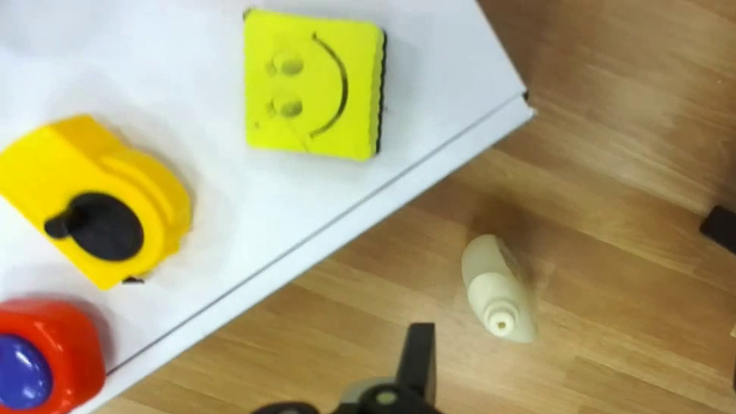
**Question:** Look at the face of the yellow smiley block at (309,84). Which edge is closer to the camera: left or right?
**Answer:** right

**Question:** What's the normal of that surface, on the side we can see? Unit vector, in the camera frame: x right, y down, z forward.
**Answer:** (-0.22, 0.17, -0.96)

